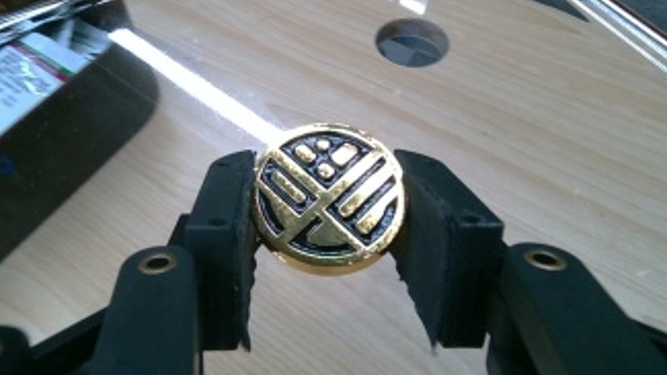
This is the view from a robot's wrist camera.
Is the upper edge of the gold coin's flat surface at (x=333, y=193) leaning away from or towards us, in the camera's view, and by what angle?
Away from us by 22°
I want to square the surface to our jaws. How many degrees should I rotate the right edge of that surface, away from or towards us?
Turn it away from us by 6°
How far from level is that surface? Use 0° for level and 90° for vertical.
7°
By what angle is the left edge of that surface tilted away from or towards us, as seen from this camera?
0°
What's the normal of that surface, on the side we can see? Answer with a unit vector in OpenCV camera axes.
(0.00, -0.39, -0.92)
